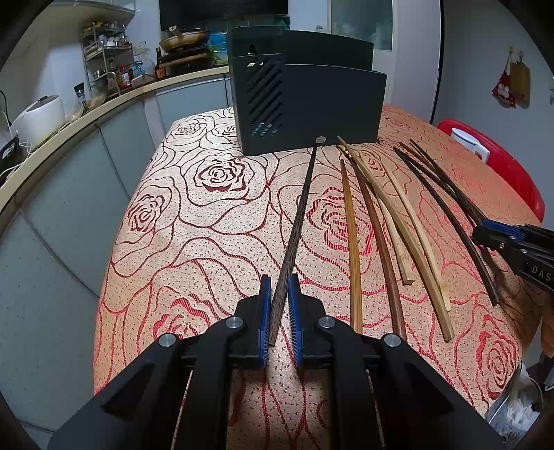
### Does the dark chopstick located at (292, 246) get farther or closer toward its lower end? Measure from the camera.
Closer

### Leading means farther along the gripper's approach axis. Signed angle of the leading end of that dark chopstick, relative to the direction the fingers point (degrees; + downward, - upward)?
-31

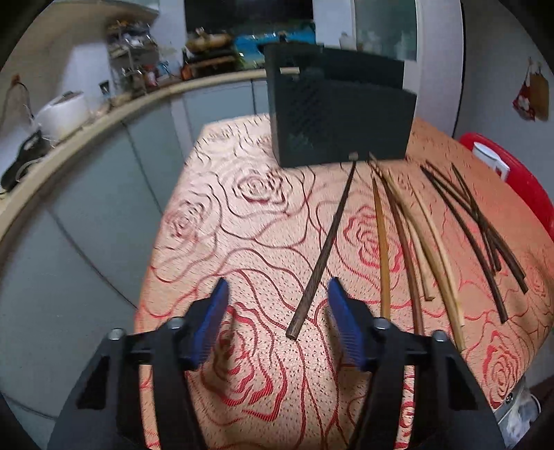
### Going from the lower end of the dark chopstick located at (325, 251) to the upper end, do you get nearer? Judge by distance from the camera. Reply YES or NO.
NO

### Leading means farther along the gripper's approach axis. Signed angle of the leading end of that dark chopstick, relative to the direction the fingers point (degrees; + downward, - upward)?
-32

